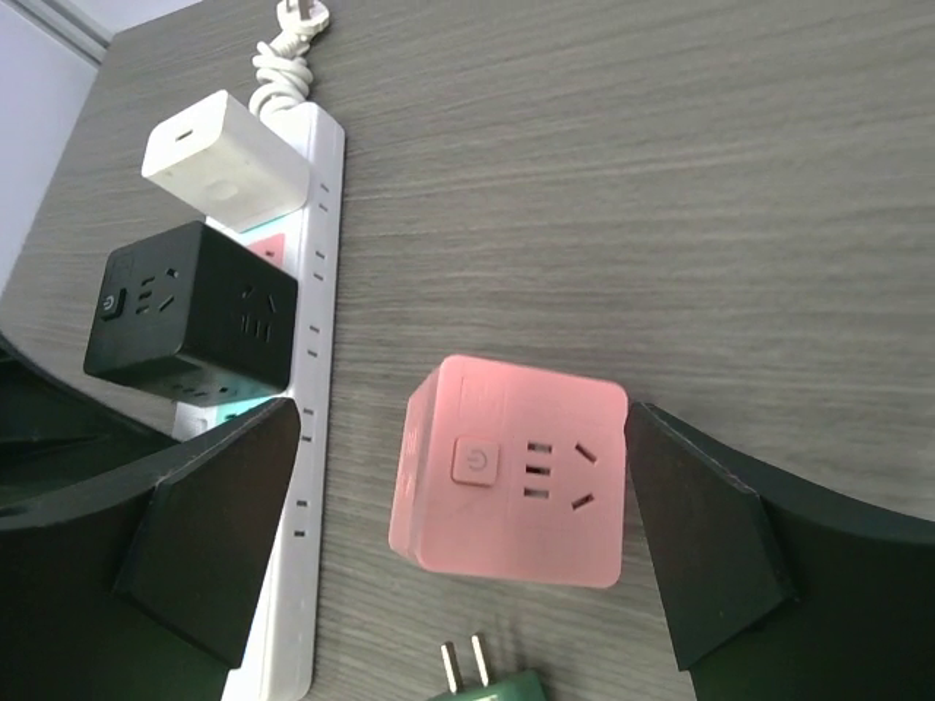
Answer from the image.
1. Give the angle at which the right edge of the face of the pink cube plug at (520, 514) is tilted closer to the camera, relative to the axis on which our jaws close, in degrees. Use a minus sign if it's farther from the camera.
-12
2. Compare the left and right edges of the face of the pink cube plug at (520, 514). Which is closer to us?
the left edge
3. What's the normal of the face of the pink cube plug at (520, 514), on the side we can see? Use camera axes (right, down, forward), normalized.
(0.21, -0.24, -0.95)
